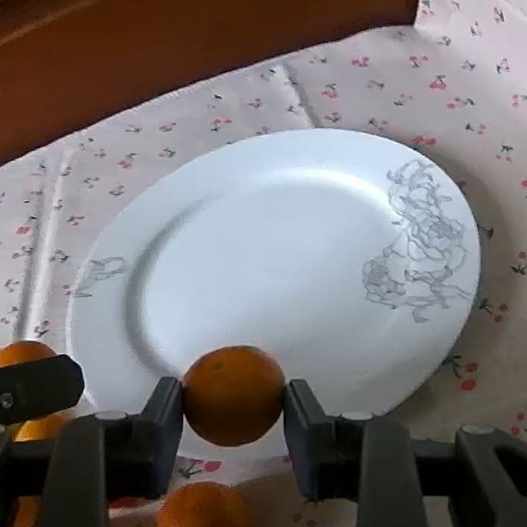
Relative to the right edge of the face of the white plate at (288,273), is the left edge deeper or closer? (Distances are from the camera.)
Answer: deeper
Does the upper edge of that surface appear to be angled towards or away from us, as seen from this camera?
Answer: away
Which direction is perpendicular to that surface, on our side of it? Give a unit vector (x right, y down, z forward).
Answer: [-0.28, -0.66, -0.70]
